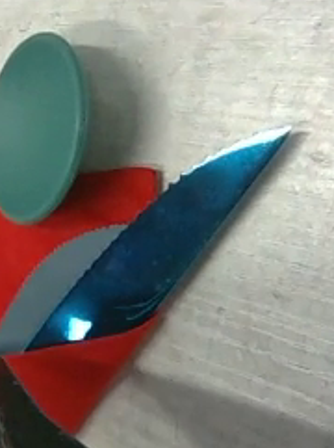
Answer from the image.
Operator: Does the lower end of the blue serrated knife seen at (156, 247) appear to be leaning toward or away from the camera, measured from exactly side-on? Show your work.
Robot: Ends: lower (42, 363); upper (279, 121)
Axis, upper to lower (right, down, forward): x=-0.66, y=0.71, z=0.23
Result: away
